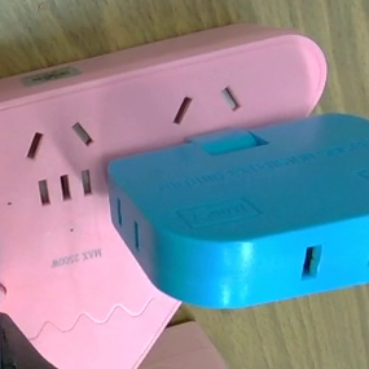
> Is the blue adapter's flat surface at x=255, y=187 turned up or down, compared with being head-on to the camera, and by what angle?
63 degrees up
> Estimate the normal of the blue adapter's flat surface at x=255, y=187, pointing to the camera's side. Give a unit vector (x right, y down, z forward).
(-0.01, -0.89, -0.46)
